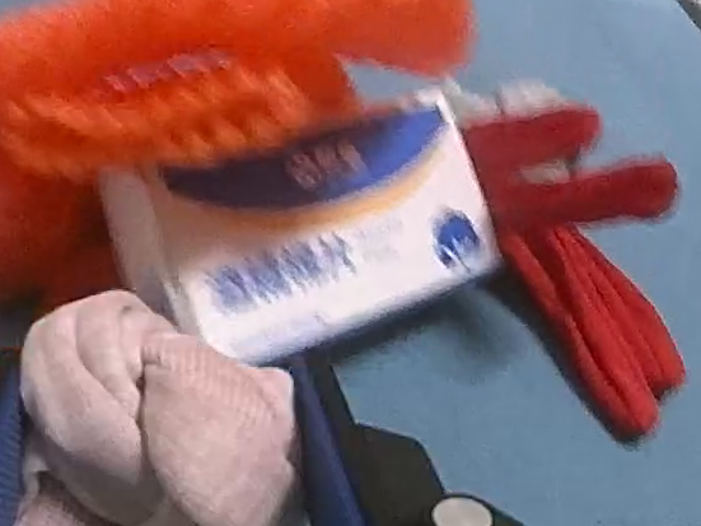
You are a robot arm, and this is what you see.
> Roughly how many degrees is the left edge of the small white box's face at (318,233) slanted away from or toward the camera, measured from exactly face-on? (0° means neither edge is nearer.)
34 deg toward.
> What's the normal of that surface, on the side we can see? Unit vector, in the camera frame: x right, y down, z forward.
(0.58, -0.16, -0.80)
